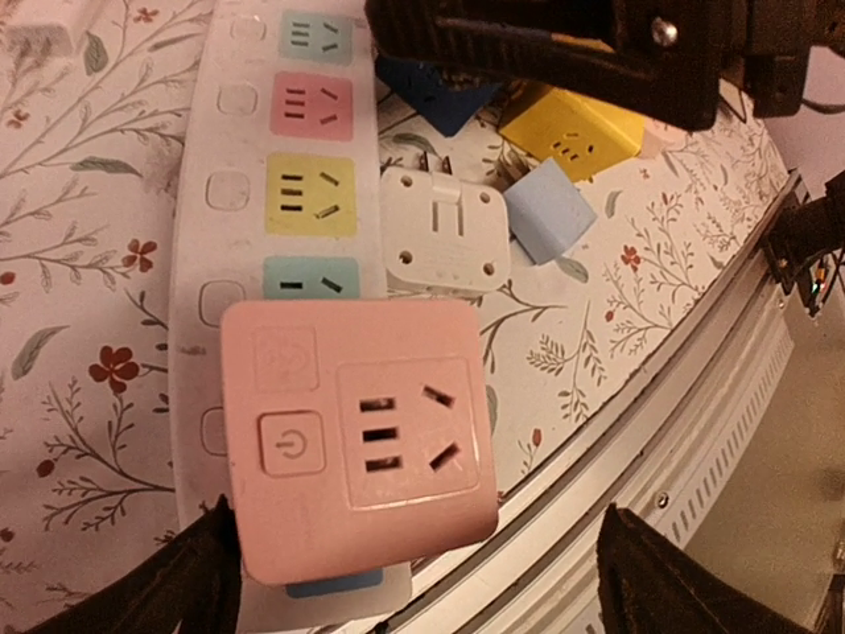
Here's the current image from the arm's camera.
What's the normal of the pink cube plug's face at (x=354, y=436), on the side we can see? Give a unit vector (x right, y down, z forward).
x=0.38, y=-0.20, z=-0.90

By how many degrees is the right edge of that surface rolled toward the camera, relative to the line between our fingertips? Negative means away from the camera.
-22

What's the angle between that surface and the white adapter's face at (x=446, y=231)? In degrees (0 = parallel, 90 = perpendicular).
2 deg

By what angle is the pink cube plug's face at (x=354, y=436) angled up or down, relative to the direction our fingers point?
up by 39 deg

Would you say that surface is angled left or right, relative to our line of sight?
right

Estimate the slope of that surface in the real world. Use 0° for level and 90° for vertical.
1 deg

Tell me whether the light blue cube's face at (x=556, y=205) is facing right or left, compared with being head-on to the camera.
right

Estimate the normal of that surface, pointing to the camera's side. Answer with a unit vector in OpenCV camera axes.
x=0.34, y=-0.18, z=-0.92

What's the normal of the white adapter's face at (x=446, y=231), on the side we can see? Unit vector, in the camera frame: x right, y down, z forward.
x=0.40, y=-0.21, z=-0.89

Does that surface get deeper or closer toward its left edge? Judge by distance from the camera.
closer

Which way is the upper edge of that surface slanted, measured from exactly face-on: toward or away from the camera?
away

